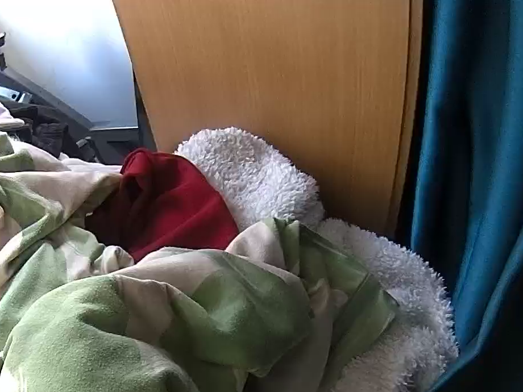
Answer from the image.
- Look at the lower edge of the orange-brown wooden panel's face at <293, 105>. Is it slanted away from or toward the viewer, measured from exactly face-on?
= Away
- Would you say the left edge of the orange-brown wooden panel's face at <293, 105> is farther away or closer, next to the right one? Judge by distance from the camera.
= Farther away
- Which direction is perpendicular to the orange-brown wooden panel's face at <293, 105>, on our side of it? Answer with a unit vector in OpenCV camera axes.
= (-0.44, 0.51, -0.74)
